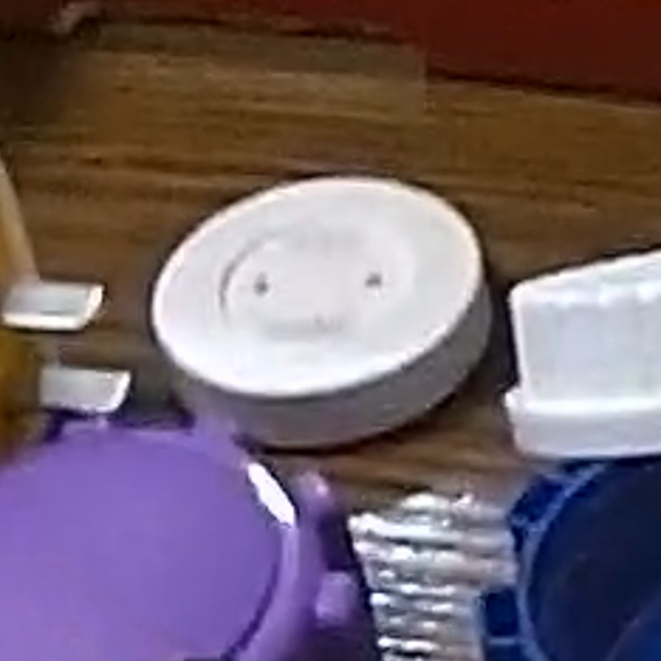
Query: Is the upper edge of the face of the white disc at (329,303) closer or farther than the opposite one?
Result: farther
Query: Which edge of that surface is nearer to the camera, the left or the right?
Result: the right edge
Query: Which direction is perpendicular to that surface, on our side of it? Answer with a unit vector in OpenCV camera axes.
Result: [-0.16, -0.74, -0.65]
